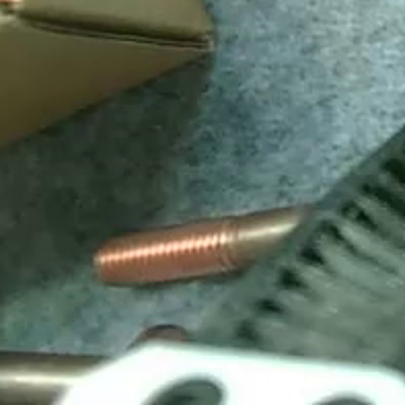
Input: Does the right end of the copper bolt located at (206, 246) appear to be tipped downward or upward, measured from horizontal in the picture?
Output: upward
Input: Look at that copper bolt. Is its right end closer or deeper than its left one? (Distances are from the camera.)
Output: closer
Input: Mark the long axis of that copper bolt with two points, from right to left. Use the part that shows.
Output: (308, 222) and (95, 271)
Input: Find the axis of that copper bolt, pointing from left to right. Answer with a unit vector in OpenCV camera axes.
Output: [0.79, -0.15, -0.60]
